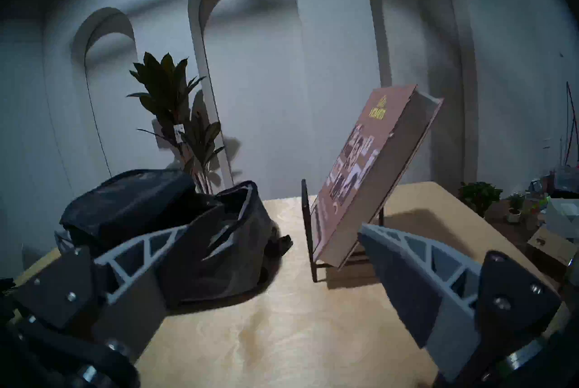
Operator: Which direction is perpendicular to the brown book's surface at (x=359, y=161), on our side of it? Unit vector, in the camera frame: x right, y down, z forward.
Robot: [-0.91, -0.39, -0.13]
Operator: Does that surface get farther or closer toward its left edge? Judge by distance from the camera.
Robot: Farther
